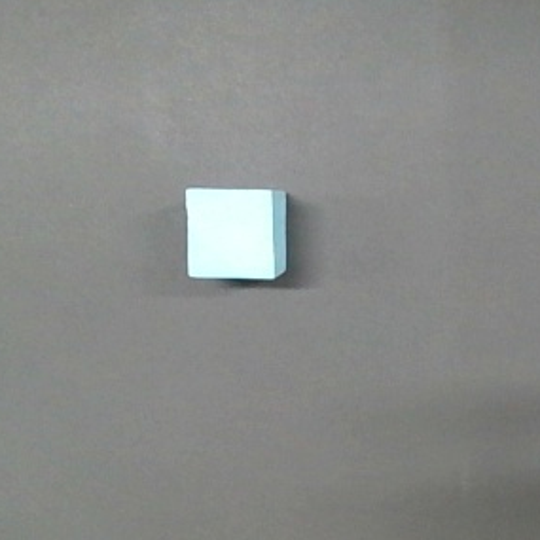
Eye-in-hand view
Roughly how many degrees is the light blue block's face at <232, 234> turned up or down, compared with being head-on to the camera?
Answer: 0°
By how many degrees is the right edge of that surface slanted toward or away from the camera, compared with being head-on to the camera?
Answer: 9° toward
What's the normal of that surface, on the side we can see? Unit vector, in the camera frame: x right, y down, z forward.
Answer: x=-0.11, y=0.05, z=-0.99
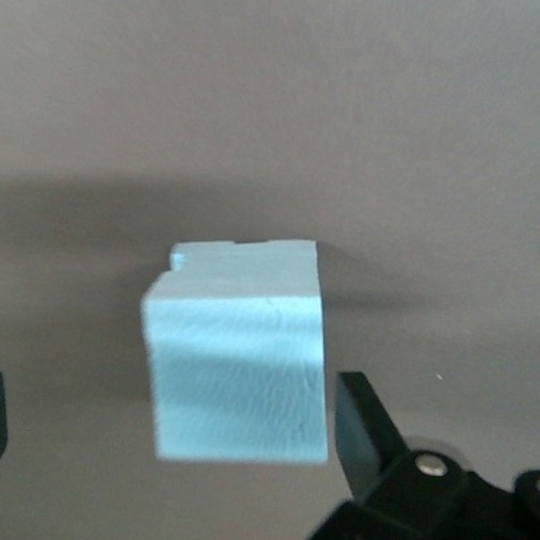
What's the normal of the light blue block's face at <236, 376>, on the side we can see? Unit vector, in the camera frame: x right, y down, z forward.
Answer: x=-0.02, y=0.34, z=-0.94
